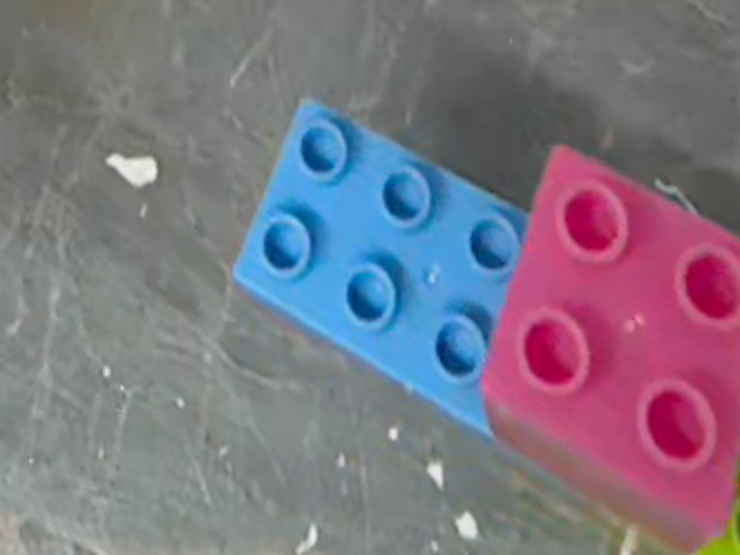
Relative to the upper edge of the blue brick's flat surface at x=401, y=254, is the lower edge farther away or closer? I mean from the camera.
Closer.
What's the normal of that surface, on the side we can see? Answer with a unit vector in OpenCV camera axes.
x=-0.15, y=-0.21, z=-0.97
